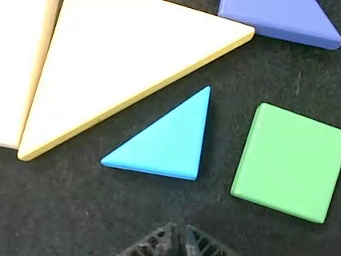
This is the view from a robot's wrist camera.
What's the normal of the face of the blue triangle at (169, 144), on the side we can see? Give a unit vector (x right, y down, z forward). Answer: x=-0.03, y=-0.27, z=-0.96
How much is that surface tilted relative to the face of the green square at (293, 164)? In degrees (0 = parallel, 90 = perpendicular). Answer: 3 degrees
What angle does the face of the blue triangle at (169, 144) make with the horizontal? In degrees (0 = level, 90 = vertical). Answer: 3 degrees
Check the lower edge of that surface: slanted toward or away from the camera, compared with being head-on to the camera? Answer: toward the camera
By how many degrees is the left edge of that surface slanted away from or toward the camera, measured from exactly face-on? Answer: away from the camera by 2 degrees
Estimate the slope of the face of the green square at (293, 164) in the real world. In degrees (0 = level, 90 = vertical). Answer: 1 degree
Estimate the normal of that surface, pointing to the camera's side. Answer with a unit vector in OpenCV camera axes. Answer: x=-0.03, y=-0.22, z=-0.97
